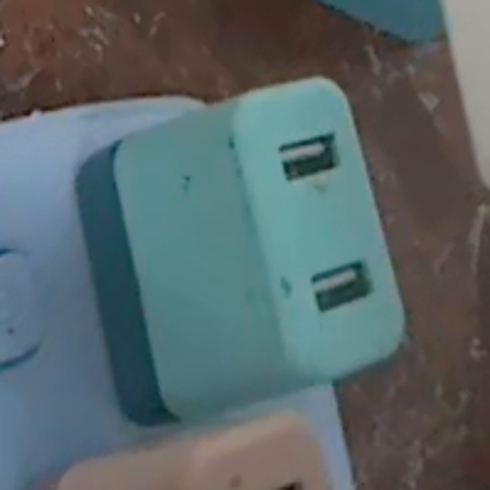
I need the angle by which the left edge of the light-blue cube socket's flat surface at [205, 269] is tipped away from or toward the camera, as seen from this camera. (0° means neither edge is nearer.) 42 deg away from the camera.
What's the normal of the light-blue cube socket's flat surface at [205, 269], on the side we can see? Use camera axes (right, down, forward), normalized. x=-0.65, y=0.18, z=-0.74
